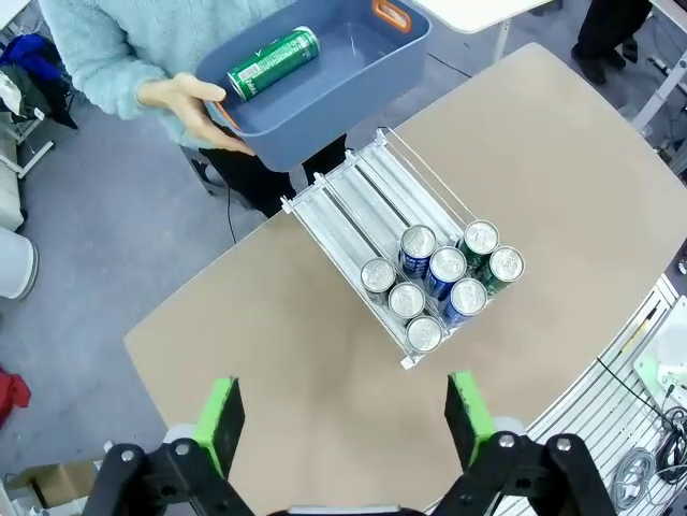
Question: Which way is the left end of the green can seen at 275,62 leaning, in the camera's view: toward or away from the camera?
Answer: Toward the camera

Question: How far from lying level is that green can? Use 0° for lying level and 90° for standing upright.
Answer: 0 degrees

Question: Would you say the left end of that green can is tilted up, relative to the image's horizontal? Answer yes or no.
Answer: No

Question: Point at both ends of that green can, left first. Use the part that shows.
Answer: 234,89 and 316,37

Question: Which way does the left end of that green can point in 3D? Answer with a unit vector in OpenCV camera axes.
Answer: [-0.79, 0.61, -0.08]

